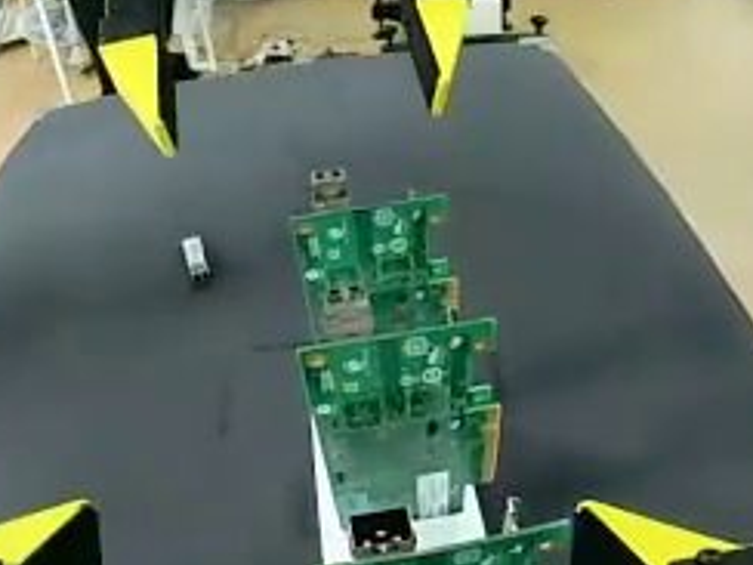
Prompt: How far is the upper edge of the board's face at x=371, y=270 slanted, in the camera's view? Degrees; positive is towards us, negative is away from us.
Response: 36

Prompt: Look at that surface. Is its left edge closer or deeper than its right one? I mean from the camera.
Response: Closer.

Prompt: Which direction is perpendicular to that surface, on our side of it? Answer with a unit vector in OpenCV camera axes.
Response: x=0.15, y=0.59, z=-0.79

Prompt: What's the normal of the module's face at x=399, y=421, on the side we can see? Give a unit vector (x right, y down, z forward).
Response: x=0.15, y=0.63, z=-0.77

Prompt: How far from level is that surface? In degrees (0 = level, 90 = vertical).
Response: 90°.

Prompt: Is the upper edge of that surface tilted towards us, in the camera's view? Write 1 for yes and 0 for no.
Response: 1

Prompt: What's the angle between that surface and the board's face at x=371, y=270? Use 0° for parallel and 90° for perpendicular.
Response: 3°.

